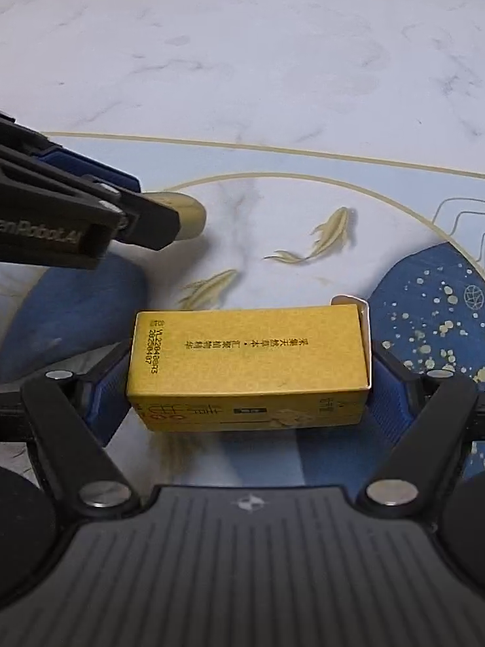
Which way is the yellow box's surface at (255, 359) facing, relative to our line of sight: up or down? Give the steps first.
Normal (right, down, forward): [-0.10, -0.53, -0.84]
Result: up
